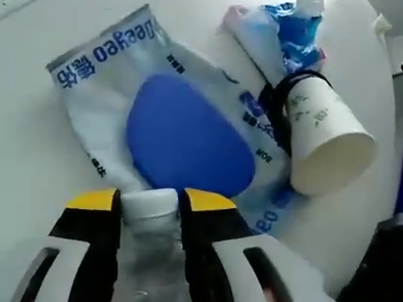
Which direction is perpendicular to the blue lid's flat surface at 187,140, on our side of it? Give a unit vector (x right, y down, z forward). (0.25, -0.19, -0.95)
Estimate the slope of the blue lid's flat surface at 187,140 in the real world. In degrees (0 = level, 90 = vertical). 4 degrees
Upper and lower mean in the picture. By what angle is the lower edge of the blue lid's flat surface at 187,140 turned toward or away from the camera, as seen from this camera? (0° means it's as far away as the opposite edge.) 14 degrees toward
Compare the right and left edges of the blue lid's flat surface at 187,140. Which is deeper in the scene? right
